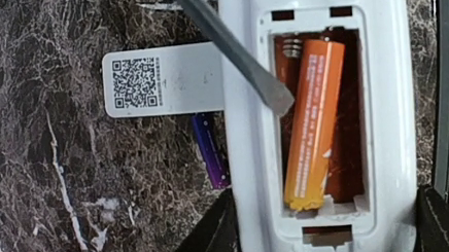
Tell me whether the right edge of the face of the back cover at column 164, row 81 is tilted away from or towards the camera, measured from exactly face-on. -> Towards the camera.
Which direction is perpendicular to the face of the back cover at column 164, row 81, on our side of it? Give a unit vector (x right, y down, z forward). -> [-0.18, 0.12, -0.98]
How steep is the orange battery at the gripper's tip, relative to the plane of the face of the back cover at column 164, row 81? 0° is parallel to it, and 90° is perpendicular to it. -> 6 degrees.
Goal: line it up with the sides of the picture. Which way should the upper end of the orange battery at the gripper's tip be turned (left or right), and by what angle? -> Turn it left by 7 degrees.
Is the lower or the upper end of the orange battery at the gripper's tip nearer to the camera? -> The upper end.
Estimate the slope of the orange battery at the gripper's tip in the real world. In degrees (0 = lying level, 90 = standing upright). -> 6 degrees.
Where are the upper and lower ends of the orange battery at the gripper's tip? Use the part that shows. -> column 324, row 39 and column 303, row 212
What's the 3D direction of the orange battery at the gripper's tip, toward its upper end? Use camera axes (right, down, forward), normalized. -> [0.10, -0.97, -0.24]
